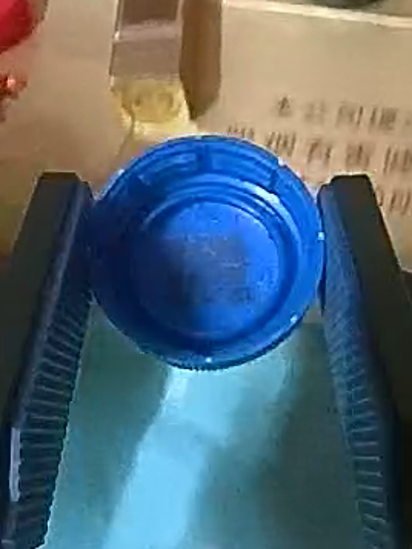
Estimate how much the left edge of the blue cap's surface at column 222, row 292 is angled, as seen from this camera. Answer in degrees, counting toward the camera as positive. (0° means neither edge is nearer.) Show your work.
Normal (right, down, forward): x=-0.12, y=-0.17, z=-0.98
Result: -6
